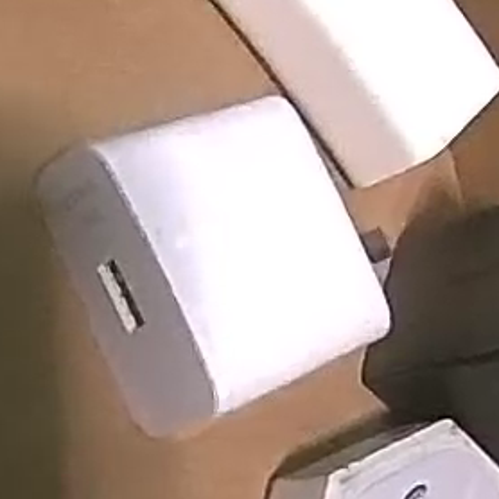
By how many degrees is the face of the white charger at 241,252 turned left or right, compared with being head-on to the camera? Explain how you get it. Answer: Normal (right, down, forward): x=0.60, y=-0.32, z=-0.73
Result: 39° right
